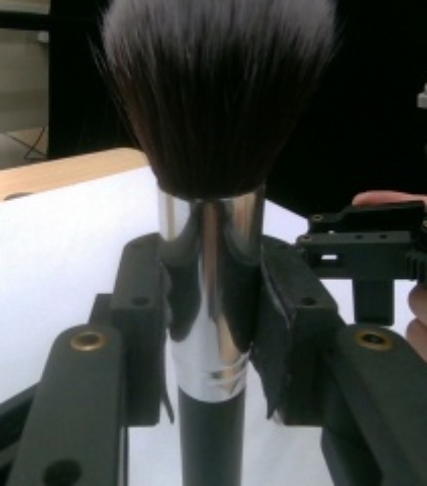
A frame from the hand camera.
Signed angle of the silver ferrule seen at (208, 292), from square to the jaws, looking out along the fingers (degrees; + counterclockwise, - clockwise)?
3
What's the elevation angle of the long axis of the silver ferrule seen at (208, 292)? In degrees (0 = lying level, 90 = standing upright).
73 degrees
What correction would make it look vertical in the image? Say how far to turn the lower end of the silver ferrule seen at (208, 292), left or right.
turn it left by 1 degree
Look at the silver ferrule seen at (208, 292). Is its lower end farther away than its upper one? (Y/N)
Y
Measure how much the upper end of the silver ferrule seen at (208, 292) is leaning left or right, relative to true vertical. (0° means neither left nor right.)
left by 16 degrees
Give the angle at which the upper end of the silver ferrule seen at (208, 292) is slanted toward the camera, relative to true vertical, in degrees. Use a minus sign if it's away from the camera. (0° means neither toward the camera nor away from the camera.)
-3
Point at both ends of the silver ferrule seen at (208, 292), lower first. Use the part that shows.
(210, 402) and (206, 187)
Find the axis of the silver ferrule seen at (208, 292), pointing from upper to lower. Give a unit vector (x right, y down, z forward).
x=0.01, y=0.92, z=0.40
